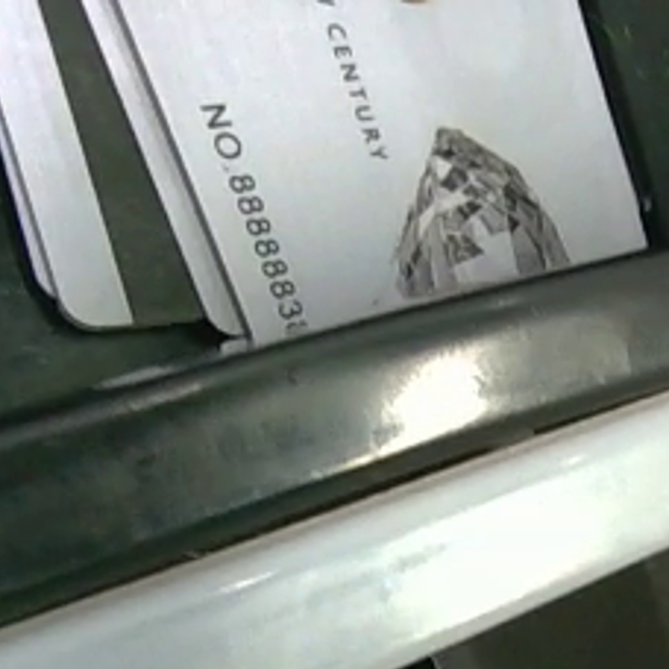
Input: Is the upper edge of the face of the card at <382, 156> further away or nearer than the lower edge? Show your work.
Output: Normal (right, down, forward): x=0.28, y=-0.17, z=-0.94
Result: Further away
